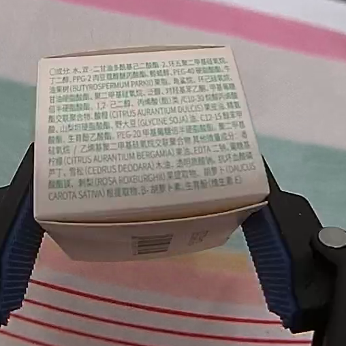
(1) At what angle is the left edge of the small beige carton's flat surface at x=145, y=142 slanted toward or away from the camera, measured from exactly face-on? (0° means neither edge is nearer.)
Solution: Toward the camera by 2 degrees
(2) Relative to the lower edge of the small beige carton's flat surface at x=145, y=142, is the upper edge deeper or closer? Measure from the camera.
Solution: Deeper
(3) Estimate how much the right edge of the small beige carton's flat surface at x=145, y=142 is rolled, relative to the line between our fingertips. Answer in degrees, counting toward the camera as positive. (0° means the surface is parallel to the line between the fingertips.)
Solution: -1
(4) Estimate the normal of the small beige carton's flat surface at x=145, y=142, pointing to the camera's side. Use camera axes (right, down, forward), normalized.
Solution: [0.08, -0.32, -0.94]
